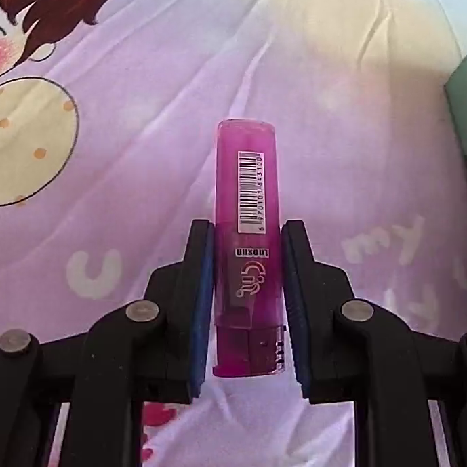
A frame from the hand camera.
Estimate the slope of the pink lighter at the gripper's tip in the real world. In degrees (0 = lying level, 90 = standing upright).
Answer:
6°
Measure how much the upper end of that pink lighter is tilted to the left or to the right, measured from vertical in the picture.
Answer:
left by 2°
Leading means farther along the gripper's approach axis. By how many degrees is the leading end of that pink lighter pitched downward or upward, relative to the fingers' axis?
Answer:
up by 50°
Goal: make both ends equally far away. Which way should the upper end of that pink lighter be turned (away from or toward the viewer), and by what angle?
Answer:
turn it toward the viewer by 9°
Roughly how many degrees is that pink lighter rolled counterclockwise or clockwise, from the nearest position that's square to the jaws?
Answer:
CCW by 2°
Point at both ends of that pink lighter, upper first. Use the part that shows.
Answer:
column 242, row 119 and column 250, row 377
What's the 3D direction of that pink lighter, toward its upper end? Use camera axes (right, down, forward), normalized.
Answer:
[-0.02, -0.98, 0.18]
